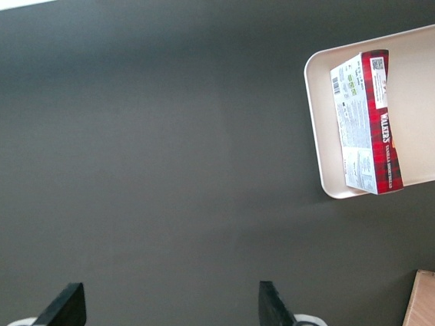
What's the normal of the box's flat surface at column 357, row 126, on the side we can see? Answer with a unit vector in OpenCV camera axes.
[-0.98, 0.19, 0.00]
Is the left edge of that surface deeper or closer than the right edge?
Deeper
